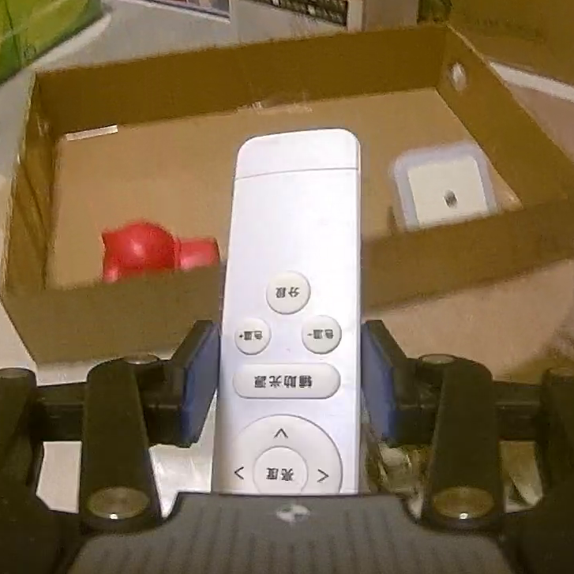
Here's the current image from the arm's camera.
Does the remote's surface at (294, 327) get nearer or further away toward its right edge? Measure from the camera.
nearer

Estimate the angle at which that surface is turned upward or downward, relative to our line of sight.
16° upward

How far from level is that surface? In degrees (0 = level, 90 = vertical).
22°

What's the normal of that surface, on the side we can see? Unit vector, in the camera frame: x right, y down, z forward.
x=-0.19, y=-0.33, z=-0.93

